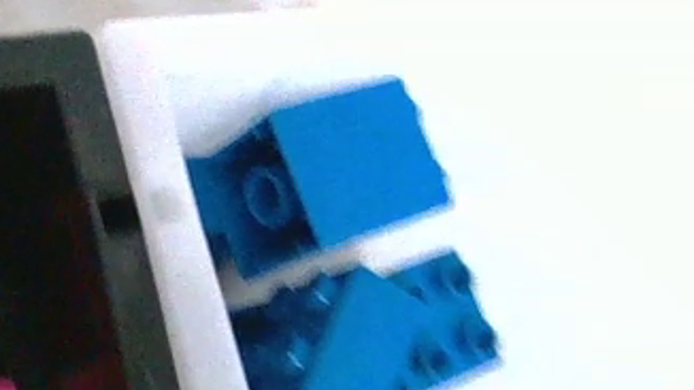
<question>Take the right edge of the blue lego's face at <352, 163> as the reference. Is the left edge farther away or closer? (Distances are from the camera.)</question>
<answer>closer</answer>
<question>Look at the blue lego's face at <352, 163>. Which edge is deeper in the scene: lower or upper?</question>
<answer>upper</answer>
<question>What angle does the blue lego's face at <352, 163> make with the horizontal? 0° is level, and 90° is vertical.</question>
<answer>1 degree</answer>
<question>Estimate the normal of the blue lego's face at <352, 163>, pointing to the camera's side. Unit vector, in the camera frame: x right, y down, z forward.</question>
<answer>x=0.59, y=-0.29, z=-0.75</answer>
